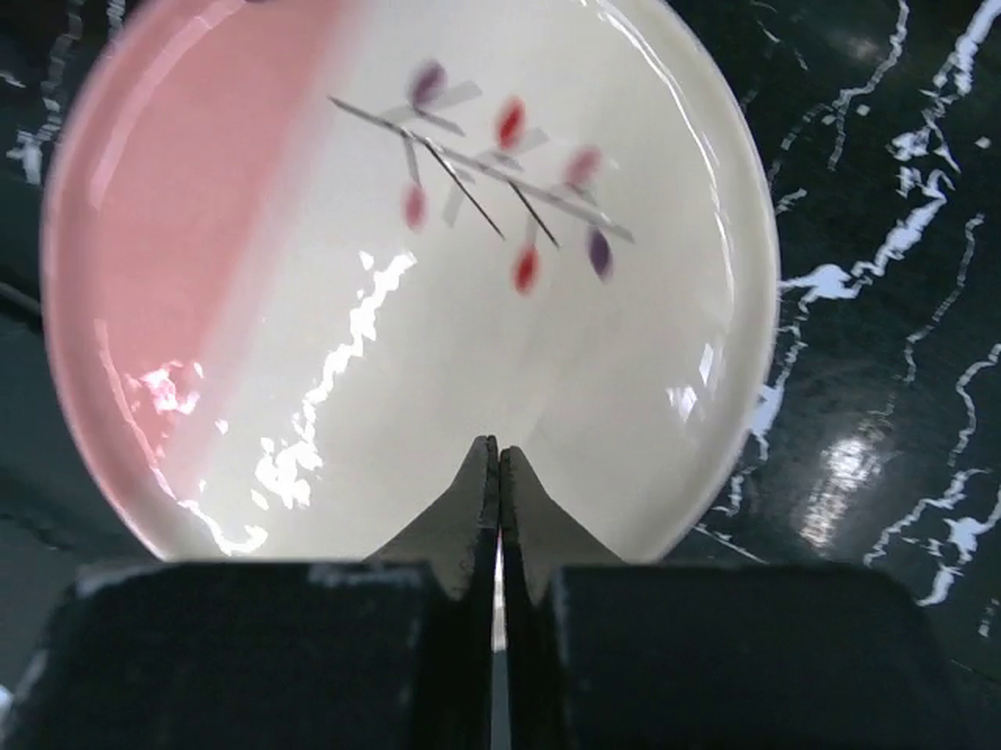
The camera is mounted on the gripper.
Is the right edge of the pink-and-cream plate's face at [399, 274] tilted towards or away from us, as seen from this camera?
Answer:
Towards
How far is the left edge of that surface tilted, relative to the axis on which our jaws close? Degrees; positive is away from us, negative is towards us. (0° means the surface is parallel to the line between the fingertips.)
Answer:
6
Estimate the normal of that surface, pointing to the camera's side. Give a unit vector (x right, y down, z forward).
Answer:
(-0.11, 0.10, -0.99)
